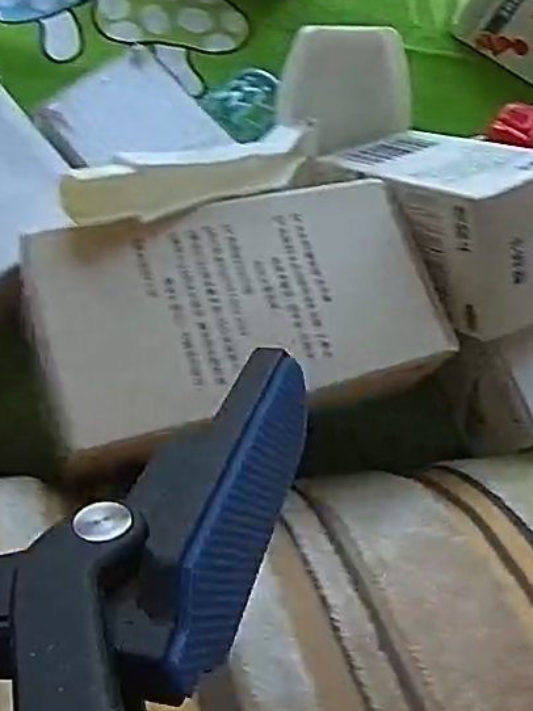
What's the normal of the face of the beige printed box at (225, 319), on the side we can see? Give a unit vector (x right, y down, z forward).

[0.29, -0.30, -0.91]

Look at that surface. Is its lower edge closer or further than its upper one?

closer

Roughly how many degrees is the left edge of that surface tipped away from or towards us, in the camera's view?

15° towards

